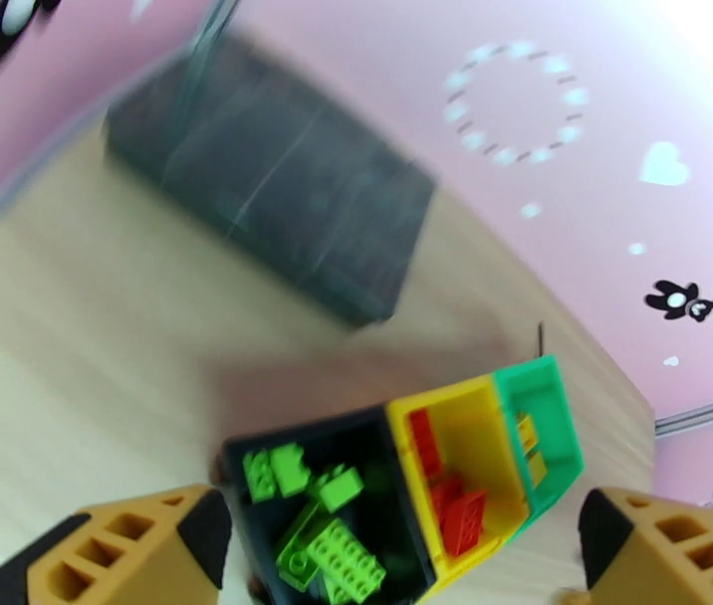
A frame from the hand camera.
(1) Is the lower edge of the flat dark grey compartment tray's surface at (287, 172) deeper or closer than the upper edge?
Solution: Closer.
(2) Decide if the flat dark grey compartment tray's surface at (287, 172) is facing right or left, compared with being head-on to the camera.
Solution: Right.
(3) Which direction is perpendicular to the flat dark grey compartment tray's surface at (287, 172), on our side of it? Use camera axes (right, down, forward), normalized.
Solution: (0.52, -0.34, -0.79)
